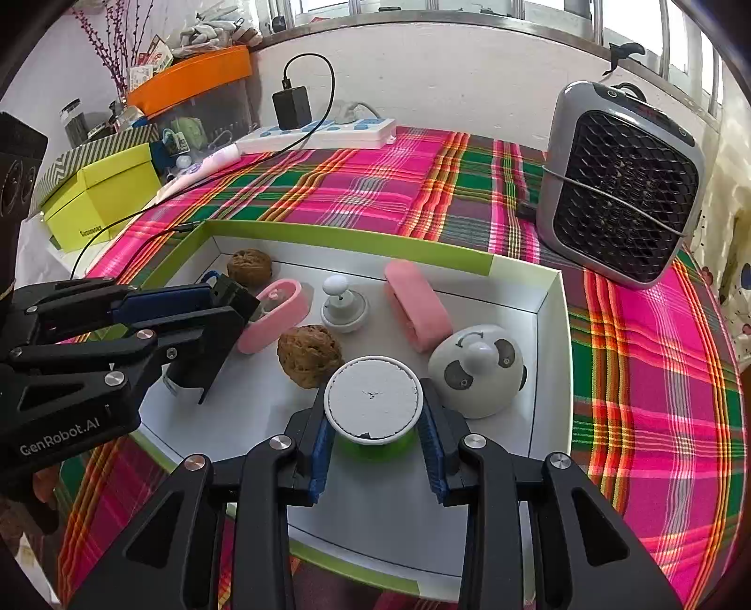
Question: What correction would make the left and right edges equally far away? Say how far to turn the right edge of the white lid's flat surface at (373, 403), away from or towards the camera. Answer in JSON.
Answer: {"turn": "away", "degrees": 4}

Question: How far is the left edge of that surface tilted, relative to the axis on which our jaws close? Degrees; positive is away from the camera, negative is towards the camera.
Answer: 3

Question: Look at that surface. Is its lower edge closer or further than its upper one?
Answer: closer

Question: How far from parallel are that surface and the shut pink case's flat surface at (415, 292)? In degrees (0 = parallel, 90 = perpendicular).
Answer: 11°

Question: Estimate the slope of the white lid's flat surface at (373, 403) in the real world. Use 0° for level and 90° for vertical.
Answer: 3°

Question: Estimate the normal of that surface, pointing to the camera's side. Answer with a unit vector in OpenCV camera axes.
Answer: x=-0.05, y=-0.68, z=-0.73

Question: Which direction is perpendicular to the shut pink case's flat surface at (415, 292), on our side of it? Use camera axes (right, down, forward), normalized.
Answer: x=-0.07, y=-0.52, z=-0.85

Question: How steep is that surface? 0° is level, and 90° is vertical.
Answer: 9°

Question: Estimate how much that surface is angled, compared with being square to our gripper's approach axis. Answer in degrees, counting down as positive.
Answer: -44

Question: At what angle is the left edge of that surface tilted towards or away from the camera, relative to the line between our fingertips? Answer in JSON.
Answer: {"direction": "away", "degrees": 4}

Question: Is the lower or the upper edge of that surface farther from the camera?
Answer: upper

